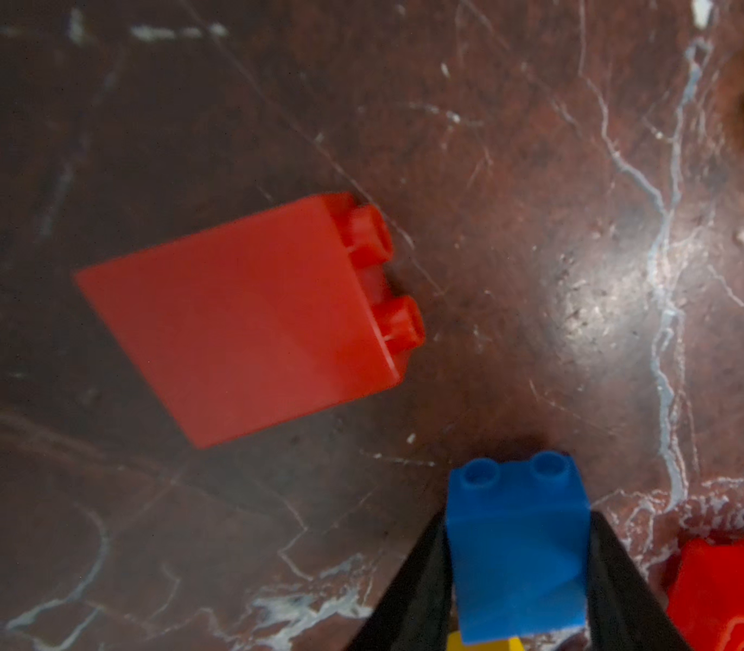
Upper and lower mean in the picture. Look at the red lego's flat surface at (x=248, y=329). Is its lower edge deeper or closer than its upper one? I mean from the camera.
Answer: deeper
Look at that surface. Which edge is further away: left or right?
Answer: left
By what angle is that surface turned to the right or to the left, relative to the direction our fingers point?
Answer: right by 6 deg
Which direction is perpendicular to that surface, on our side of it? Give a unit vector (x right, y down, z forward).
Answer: [-0.24, 0.35, -0.91]
